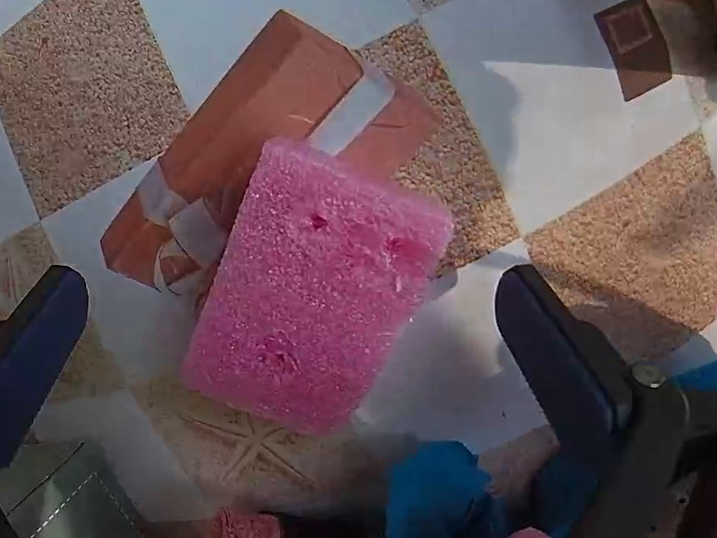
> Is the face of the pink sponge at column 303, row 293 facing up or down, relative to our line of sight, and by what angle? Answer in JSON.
{"direction": "down", "degrees": 24}
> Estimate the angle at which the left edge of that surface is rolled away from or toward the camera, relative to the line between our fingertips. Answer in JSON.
{"direction": "away", "degrees": 8}
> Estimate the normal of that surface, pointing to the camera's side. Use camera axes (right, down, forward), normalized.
x=0.01, y=0.36, z=-0.93
